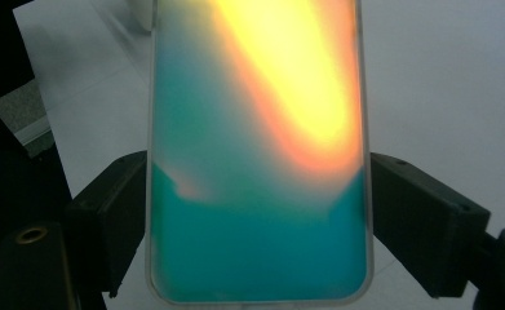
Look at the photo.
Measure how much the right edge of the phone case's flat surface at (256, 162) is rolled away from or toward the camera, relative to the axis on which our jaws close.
Toward by 1°.
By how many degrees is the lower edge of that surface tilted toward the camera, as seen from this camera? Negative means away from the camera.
4
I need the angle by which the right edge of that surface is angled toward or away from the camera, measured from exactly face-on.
Away by 5°.
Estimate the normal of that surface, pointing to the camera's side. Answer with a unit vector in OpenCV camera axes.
x=0.07, y=-0.09, z=-0.99
